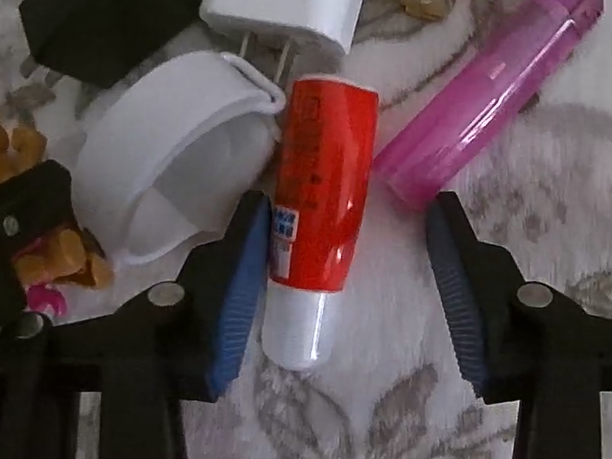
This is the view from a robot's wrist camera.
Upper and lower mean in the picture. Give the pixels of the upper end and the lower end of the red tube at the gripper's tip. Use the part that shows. (336, 78) and (292, 370)
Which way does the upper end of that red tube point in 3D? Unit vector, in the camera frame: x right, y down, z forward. [0.14, -0.93, -0.34]
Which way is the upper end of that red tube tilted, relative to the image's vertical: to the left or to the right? To the right
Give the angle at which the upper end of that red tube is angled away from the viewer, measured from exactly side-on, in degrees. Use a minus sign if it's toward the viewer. -21
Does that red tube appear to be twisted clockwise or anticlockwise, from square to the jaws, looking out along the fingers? Clockwise
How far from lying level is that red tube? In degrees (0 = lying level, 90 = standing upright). 15°
